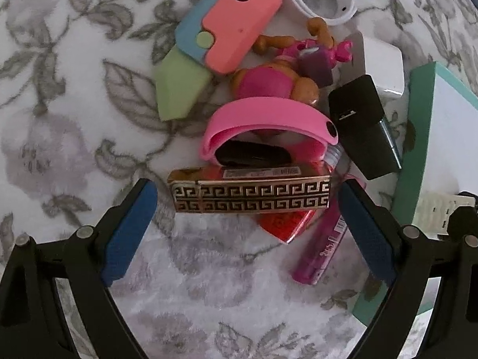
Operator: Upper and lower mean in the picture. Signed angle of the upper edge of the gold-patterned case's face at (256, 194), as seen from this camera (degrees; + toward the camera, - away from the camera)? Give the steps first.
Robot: Normal (right, down, forward): (-0.08, 0.48, -0.87)
Result: 32
